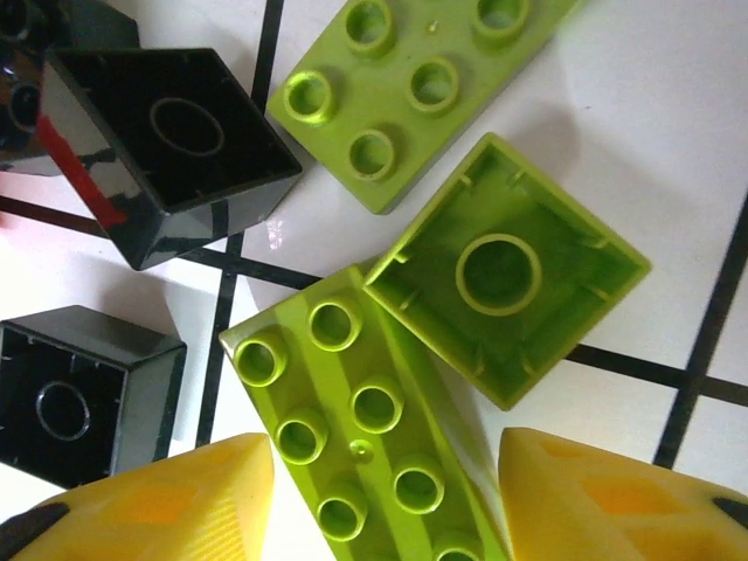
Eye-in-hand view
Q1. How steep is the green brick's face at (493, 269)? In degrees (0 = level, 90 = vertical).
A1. 6 degrees

